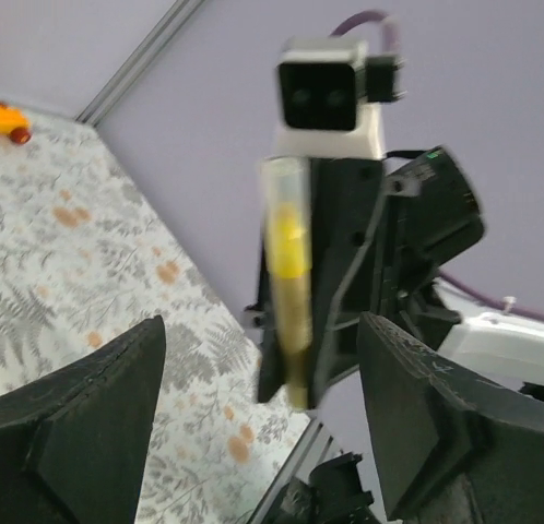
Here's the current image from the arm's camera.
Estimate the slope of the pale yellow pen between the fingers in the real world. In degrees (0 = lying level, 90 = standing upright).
39°

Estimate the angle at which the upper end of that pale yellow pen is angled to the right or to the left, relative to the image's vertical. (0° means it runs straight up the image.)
Left by 3°

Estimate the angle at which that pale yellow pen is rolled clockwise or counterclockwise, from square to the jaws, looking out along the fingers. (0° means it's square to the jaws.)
CCW by 4°

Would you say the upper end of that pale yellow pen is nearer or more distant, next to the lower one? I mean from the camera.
Nearer

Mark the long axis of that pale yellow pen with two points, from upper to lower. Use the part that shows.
column 283, row 157 and column 297, row 409

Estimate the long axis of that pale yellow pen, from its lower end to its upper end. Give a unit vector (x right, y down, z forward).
(-0.07, -0.81, -0.58)

